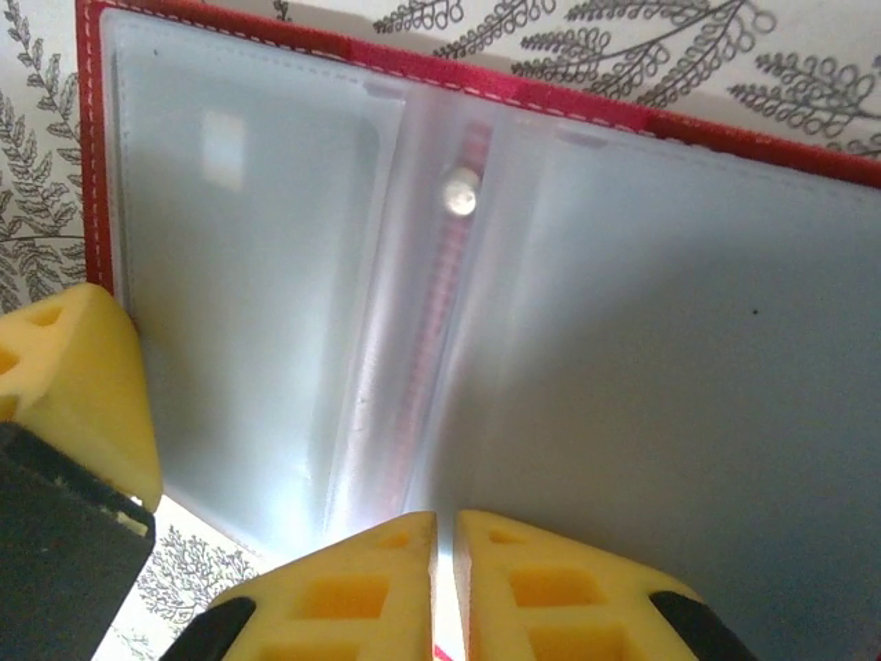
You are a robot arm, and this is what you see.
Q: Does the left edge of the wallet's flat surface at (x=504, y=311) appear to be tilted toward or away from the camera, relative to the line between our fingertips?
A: Away.
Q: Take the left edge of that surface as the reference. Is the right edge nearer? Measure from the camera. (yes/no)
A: Yes.
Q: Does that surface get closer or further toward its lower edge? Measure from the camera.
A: Further.
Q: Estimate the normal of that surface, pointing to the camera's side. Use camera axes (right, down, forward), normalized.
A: x=-0.42, y=0.29, z=-0.86
